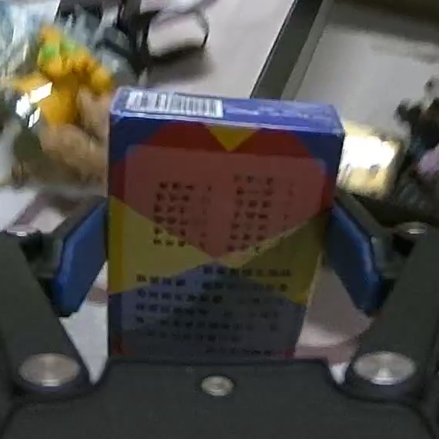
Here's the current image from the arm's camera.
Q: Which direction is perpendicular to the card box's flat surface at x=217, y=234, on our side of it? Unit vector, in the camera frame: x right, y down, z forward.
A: [0.02, 0.51, -0.86]
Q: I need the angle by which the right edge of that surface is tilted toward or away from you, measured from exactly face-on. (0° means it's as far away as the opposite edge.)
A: away from me by 1°
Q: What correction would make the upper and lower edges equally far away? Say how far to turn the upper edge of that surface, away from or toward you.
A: turn it away from me by 32°
